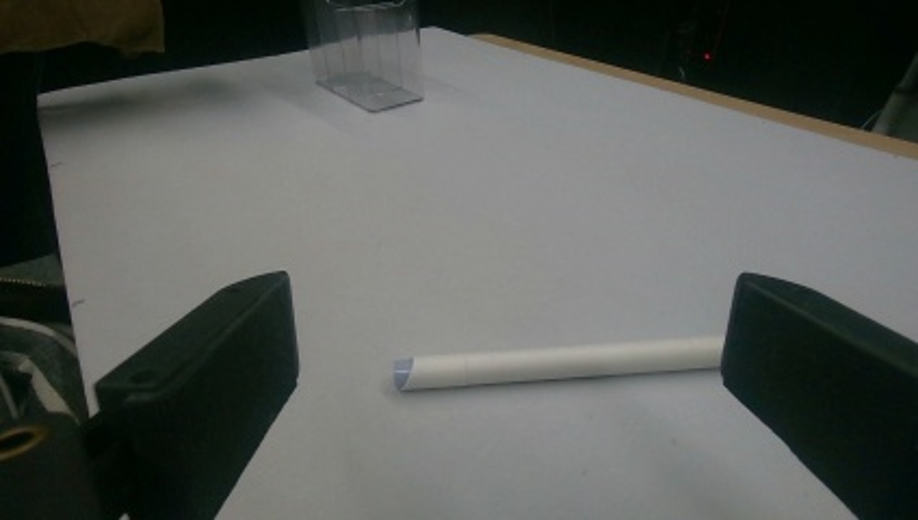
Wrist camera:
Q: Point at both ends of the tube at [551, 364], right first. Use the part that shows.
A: [726, 352] and [394, 374]
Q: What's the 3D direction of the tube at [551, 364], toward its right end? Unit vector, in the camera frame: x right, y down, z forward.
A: x=1.00, y=-0.05, z=0.06
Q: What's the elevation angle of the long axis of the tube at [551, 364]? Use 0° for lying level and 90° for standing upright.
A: 0°
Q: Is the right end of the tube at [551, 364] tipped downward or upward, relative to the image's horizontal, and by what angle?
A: 4° up
